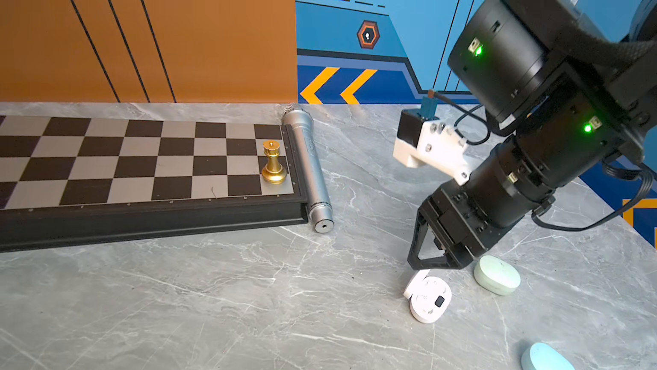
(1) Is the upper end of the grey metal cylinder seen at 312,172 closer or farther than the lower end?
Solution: Farther
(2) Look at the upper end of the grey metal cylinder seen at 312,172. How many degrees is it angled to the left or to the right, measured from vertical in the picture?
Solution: 12° left
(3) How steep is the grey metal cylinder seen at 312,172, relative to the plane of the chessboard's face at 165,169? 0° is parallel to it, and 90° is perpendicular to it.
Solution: 4°
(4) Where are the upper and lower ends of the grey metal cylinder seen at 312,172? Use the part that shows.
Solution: 297,104 and 325,232
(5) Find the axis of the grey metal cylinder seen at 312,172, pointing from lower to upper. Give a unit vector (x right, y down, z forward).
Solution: [-0.17, -0.70, 0.69]
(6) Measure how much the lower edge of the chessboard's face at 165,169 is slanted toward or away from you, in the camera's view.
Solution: 52° toward
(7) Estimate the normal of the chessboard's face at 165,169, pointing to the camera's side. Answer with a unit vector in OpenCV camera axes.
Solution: [0.07, -0.76, -0.65]
